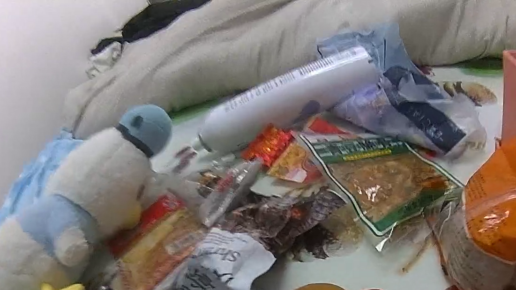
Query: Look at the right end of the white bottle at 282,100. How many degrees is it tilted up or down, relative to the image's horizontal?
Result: 25° up
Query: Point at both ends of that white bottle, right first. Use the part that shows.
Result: 374,62 and 193,148
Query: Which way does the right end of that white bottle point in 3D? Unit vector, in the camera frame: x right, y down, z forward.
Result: (0.88, -0.46, -0.14)
